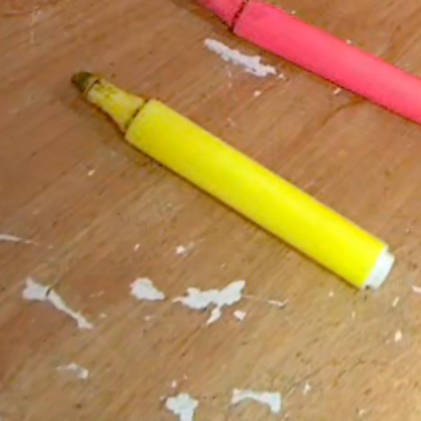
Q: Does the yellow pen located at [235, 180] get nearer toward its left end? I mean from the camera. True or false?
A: false
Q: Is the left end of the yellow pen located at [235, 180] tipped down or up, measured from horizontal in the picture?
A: up
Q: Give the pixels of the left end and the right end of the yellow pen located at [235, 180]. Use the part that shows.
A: [75, 76] and [386, 278]
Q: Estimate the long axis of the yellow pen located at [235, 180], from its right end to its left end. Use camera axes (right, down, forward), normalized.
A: (-0.82, -0.55, 0.14)
